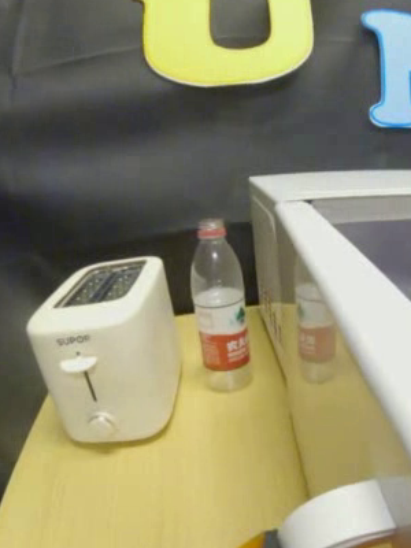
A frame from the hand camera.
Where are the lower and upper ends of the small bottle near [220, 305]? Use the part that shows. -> [230, 391] and [211, 218]
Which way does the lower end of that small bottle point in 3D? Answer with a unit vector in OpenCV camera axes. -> [0.10, 0.99, 0.10]
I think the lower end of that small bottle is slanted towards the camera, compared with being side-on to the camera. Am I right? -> no
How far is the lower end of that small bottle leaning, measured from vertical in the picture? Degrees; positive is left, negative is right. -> -6
